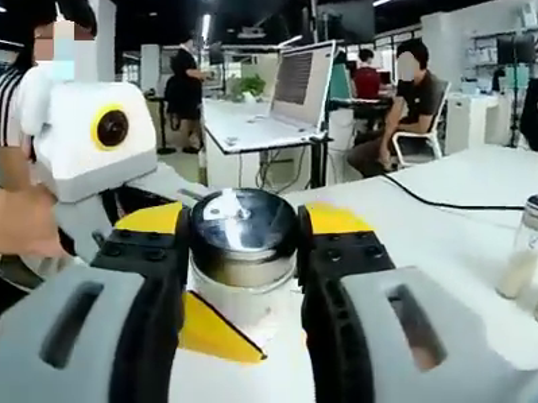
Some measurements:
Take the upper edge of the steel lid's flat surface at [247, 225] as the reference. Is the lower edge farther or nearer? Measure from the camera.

Nearer

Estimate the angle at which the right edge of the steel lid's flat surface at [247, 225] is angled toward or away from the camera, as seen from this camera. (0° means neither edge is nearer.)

Away from the camera by 5°

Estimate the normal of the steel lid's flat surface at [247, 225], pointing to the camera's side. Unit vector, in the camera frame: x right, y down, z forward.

x=0.09, y=-0.78, z=-0.63

